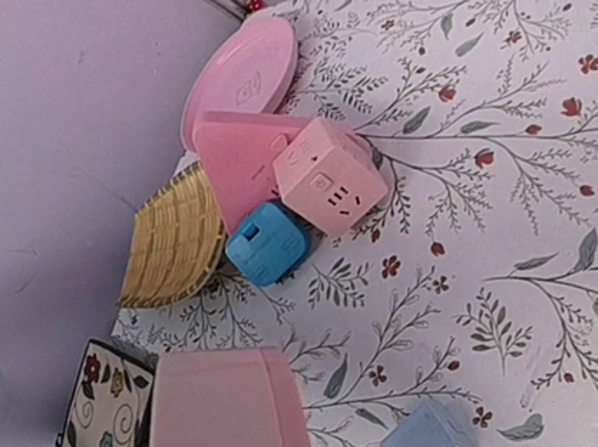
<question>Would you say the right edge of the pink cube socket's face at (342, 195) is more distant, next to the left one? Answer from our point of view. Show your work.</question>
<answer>Normal (right, down, forward): x=0.17, y=0.54, z=-0.82
Result: Yes</answer>
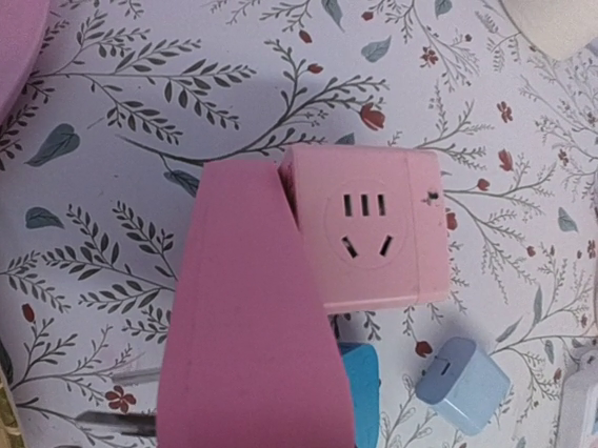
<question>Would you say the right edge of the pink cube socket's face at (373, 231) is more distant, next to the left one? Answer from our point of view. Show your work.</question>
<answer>Normal (right, down, forward): x=0.21, y=-0.14, z=-0.97
Result: Yes</answer>
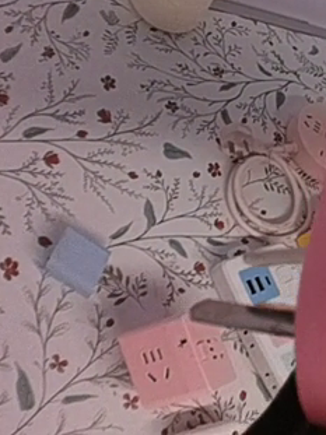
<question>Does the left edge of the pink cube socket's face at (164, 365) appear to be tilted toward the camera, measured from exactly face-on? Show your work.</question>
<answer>Normal (right, down, forward): x=-0.45, y=-0.15, z=-0.88
Result: No</answer>
